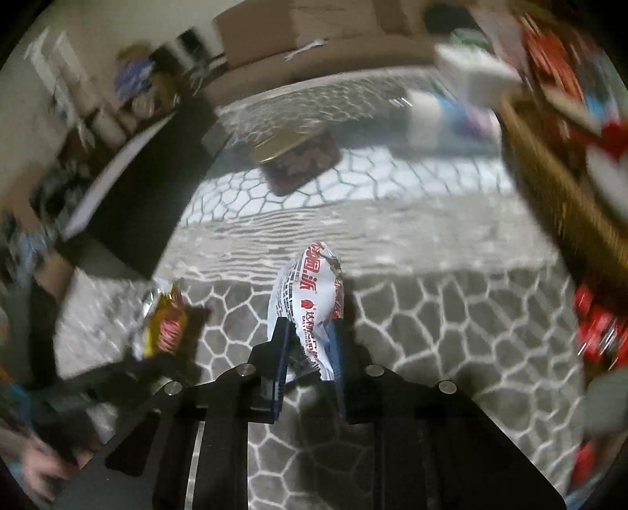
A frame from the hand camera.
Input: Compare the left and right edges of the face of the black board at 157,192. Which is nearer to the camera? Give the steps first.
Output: Normal (right, down, forward): x=0.96, y=-0.02, z=-0.28
Result: the left edge
